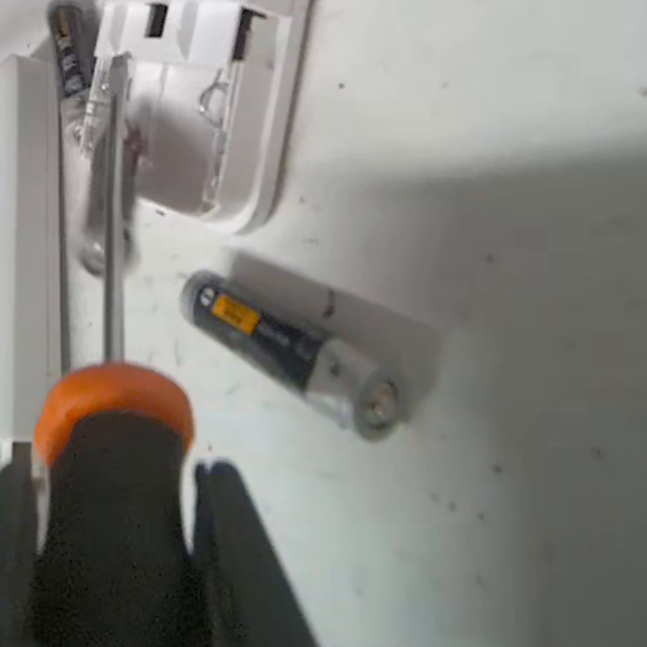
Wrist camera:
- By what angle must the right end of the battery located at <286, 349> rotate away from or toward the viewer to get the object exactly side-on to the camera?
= turn it 42 degrees away from the viewer
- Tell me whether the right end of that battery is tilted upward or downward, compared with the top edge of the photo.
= down
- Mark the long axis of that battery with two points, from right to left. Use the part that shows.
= <397, 417> and <183, 288>
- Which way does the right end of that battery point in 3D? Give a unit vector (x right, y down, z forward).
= x=0.70, y=0.32, z=-0.64
